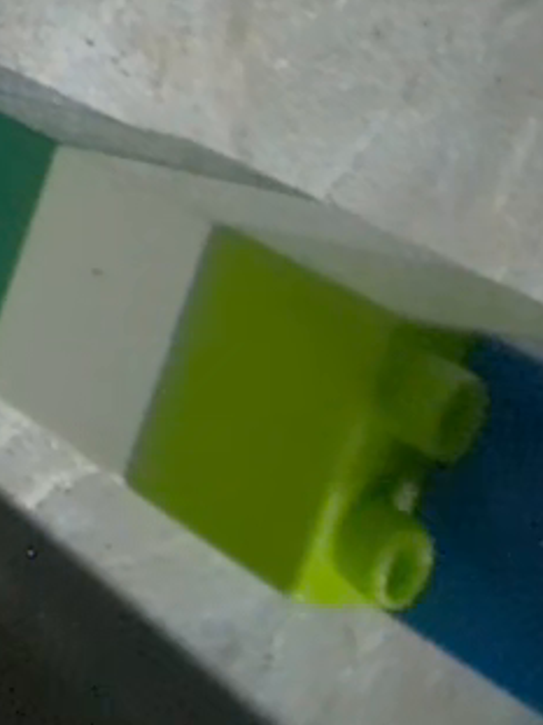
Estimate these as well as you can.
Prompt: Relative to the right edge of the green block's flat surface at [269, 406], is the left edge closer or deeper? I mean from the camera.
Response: Deeper

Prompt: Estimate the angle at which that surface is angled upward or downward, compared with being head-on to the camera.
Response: 3° down

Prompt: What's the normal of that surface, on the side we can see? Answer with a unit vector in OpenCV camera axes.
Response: x=-0.50, y=0.03, z=-0.87

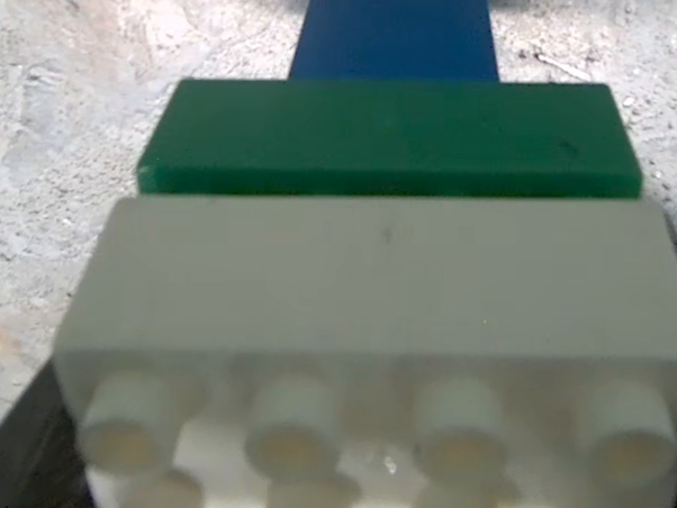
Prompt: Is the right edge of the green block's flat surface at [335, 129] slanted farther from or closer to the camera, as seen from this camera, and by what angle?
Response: 5° closer

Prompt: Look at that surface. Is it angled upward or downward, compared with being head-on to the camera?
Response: Up

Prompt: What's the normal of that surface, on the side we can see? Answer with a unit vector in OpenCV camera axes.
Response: x=-0.06, y=-0.65, z=-0.76

